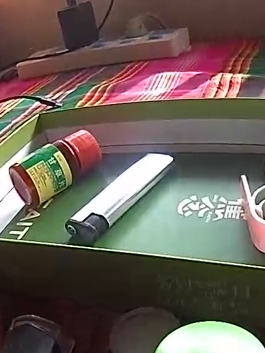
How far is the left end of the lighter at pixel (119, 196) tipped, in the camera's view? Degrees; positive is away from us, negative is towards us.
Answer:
-36
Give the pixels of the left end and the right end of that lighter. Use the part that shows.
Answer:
(71, 241) and (168, 152)
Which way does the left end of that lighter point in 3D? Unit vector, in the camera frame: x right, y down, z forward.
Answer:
(-0.59, 0.52, -0.62)
